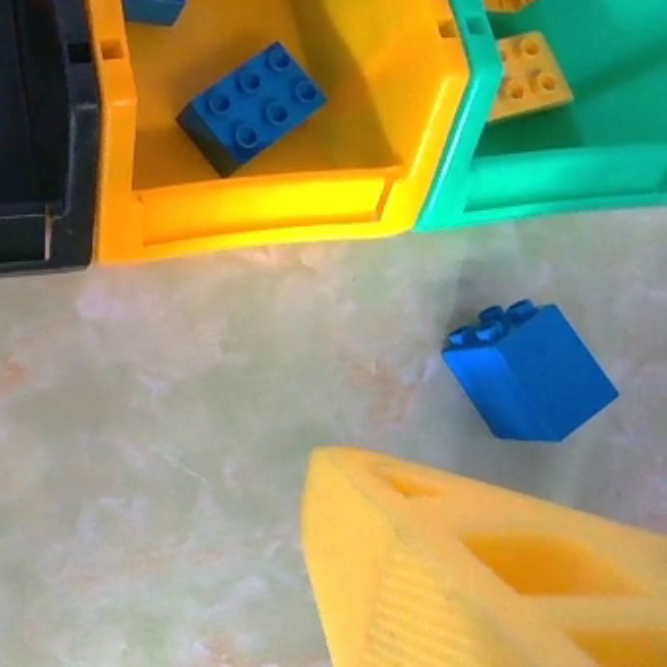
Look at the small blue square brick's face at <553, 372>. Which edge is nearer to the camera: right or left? The left edge.
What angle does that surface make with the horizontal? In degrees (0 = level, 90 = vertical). 1°.
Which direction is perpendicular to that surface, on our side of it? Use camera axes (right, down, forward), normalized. x=0.46, y=-0.12, z=-0.88
